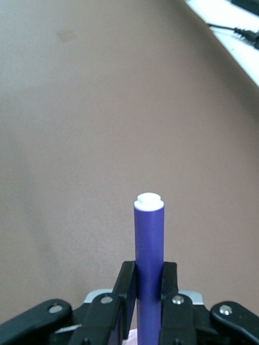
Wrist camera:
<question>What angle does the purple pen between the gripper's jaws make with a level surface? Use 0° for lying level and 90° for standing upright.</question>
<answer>44°</answer>
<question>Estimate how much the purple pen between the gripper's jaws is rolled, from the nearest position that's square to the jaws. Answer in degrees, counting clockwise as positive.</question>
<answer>3</answer>
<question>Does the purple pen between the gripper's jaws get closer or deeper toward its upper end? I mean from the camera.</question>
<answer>Closer</answer>
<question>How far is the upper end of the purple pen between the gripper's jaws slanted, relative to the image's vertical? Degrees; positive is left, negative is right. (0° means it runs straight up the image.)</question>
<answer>-1</answer>
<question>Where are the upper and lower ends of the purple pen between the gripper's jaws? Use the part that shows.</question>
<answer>(150, 192) and (148, 344)</answer>
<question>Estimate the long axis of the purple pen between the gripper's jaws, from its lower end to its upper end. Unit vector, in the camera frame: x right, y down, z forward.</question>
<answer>(-0.01, -0.96, -0.28)</answer>
